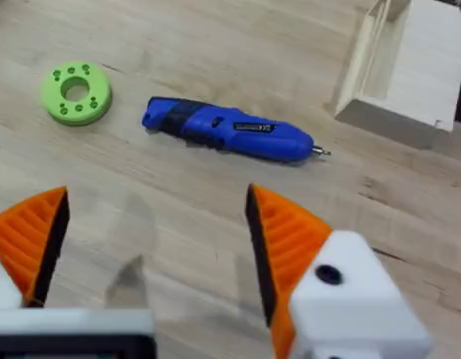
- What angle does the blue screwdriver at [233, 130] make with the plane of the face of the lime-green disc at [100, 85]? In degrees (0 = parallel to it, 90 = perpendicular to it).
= 3°
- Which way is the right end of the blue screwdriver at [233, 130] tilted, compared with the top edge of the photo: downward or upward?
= down
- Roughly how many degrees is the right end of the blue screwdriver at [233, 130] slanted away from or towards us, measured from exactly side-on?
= away by 3°
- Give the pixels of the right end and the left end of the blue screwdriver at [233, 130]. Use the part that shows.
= [329, 155] and [145, 108]
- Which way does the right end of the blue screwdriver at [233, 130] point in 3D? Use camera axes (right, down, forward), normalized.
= (0.96, 0.27, 0.07)
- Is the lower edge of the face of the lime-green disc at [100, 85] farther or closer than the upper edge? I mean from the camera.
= closer
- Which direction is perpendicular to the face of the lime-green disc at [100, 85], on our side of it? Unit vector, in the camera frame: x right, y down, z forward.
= (0.21, -0.31, -0.93)
